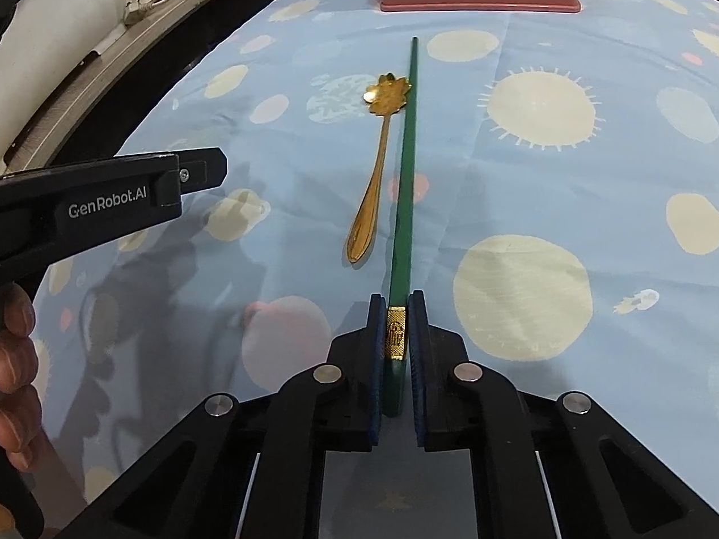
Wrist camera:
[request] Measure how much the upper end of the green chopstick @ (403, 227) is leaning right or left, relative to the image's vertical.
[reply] right by 4°
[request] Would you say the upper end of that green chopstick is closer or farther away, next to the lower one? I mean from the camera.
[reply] farther away
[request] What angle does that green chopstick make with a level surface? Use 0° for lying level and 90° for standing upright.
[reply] 2°
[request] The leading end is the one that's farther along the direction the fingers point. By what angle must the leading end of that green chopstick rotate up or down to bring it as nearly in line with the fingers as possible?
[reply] turn it down by 40°
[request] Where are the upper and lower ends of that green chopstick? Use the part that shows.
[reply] (415, 37) and (390, 417)
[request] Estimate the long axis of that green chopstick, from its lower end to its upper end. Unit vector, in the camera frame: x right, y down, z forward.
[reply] (0.12, -0.89, 0.45)
